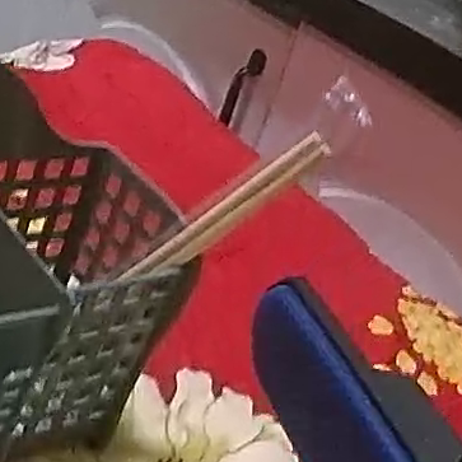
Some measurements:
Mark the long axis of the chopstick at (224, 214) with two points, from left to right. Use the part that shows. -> (122, 285) and (324, 139)
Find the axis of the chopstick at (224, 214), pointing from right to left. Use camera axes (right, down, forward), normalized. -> x=-0.76, y=0.52, z=0.39
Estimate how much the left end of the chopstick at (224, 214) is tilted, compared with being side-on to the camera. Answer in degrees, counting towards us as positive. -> -23
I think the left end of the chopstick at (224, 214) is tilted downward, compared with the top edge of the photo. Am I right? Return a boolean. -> true
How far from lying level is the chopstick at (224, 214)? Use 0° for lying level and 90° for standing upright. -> 62 degrees
